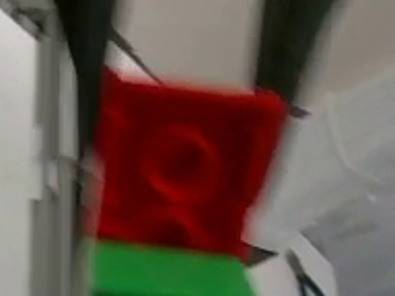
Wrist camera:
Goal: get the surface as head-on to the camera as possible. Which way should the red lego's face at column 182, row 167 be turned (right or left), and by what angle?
turn it left by 6°

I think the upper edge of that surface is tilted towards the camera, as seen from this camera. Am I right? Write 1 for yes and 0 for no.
1

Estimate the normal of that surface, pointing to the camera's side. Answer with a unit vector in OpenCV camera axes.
x=0.13, y=0.26, z=-0.96

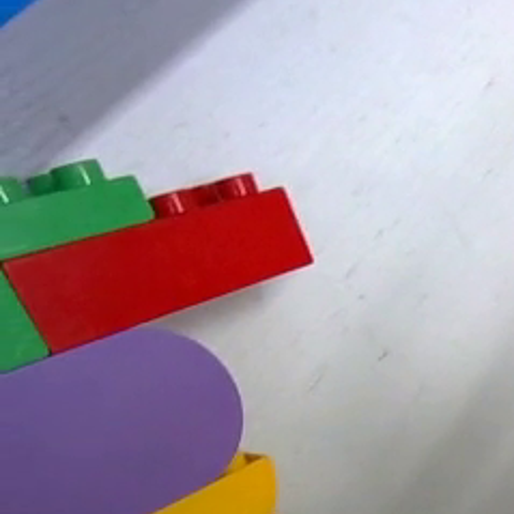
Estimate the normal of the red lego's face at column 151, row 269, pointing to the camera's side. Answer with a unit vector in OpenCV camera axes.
x=0.45, y=-0.09, z=-0.89

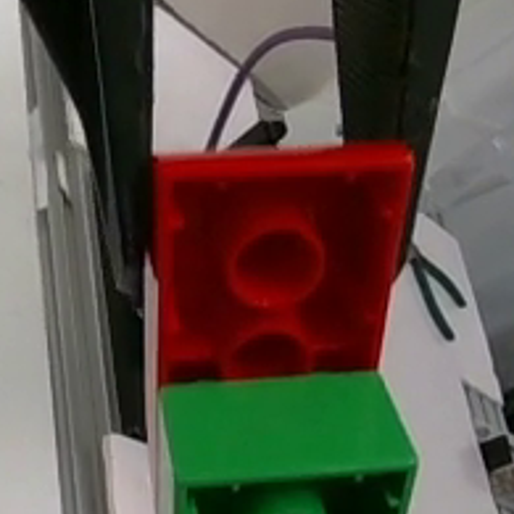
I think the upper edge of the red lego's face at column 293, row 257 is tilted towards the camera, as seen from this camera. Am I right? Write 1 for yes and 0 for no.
1

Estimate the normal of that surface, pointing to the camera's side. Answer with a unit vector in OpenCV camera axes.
x=0.18, y=0.46, z=-0.87

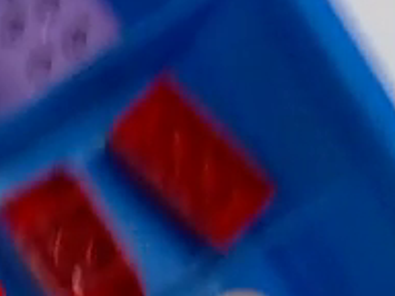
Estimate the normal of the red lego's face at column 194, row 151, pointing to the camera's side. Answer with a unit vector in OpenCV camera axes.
x=0.29, y=-0.28, z=-0.91

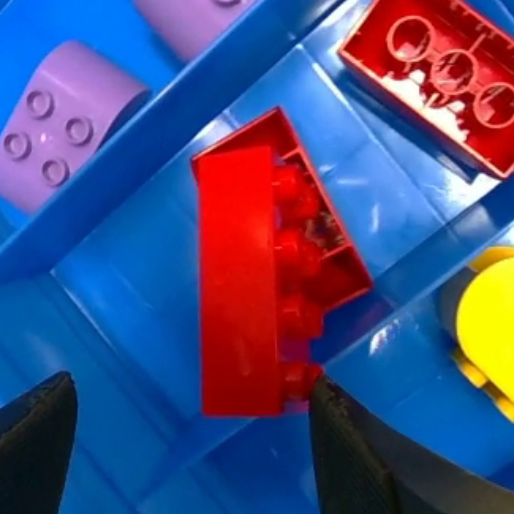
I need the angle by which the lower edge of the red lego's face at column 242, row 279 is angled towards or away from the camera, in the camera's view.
towards the camera by 6°

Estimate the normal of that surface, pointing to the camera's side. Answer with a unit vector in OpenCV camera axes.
x=-0.19, y=-0.13, z=-0.97

